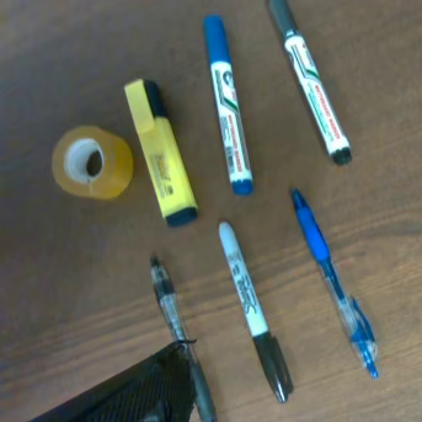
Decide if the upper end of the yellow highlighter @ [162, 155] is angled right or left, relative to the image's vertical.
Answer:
Left.
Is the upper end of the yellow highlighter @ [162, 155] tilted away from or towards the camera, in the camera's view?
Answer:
Away from the camera.
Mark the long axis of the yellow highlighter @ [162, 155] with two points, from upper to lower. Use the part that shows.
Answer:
[137, 80] and [185, 224]
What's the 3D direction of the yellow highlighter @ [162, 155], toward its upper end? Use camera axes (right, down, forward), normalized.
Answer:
(-0.29, -0.92, 0.25)
